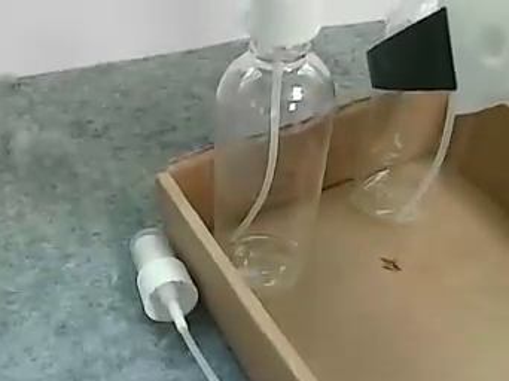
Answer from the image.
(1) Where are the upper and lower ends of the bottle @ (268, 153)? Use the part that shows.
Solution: (284, 0) and (253, 287)
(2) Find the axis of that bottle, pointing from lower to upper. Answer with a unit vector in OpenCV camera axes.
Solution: x=0.06, y=-0.80, z=-0.59
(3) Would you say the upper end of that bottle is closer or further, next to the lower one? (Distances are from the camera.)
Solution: Closer.
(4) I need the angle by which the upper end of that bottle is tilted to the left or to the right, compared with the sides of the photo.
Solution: Right by 6°.
